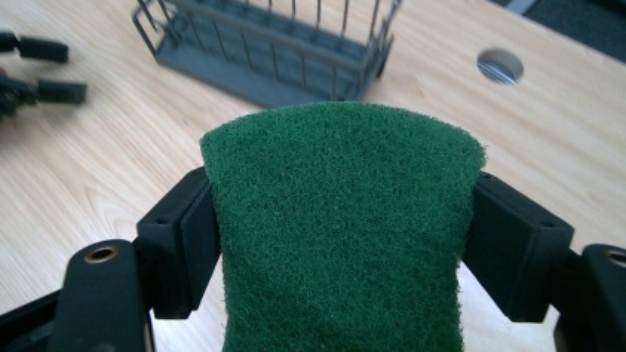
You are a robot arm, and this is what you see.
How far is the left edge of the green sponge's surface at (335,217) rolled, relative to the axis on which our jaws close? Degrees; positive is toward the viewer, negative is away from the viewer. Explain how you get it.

Normal (right, down, forward): x=0.01, y=-0.07, z=-1.00
Line between the fingertips: x=1.00, y=0.01, z=0.01
Result: 0

